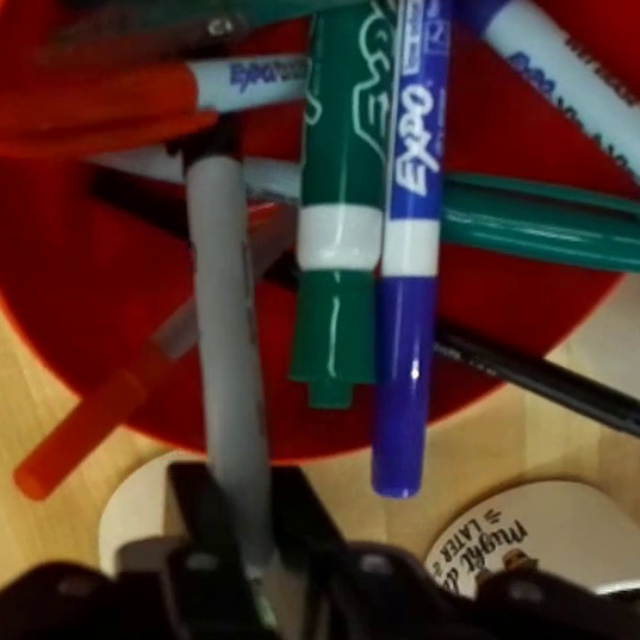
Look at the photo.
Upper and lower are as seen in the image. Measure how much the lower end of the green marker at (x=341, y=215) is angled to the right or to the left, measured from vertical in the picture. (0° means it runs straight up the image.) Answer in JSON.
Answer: {"direction": "left", "degrees": 4}
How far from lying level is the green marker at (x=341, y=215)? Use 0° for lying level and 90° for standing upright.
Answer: 34 degrees
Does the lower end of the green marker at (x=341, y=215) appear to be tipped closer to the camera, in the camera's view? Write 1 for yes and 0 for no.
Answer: 1
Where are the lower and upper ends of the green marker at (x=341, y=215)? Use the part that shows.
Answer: (x=328, y=407) and (x=356, y=1)
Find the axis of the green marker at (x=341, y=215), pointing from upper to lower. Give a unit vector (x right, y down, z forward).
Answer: [-0.05, 0.99, -0.12]
